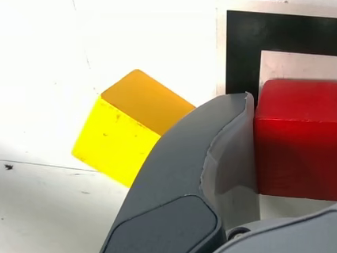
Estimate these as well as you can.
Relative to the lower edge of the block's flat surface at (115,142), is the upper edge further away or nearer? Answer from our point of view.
nearer
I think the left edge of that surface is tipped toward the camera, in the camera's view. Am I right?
no
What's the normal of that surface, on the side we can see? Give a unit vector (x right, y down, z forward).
(-0.36, 0.44, -0.82)
